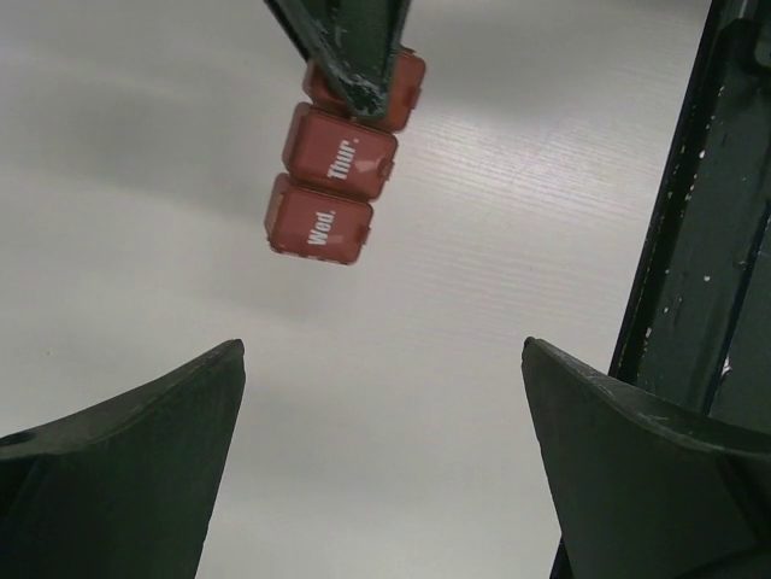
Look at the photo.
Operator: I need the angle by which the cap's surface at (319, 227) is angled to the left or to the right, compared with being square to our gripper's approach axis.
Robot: 21° right
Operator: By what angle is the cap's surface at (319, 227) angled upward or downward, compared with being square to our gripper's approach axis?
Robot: 22° up
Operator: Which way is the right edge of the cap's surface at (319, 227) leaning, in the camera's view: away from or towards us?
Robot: Away
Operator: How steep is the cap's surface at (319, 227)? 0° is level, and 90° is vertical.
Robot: 30°
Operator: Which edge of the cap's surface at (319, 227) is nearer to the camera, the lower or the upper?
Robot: Upper
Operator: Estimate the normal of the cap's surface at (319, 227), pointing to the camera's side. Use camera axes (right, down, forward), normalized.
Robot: (0.33, 0.44, -0.84)
